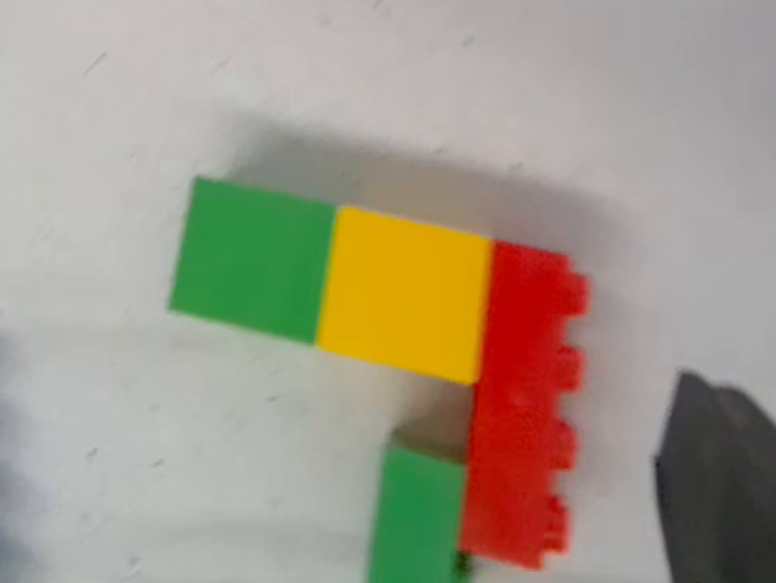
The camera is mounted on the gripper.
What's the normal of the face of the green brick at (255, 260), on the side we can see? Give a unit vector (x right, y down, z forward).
x=-0.04, y=-0.01, z=-1.00
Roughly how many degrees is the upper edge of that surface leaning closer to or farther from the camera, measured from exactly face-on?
Farther from the camera by 2°.
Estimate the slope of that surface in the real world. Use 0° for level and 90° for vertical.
0°.
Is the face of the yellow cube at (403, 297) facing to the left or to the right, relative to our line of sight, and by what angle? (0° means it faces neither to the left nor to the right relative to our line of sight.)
To the left by 1°.
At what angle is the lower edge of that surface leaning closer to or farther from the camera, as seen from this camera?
Closer to the camera by 1°.
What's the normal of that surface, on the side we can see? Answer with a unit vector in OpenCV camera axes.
x=-0.04, y=-0.02, z=-1.00
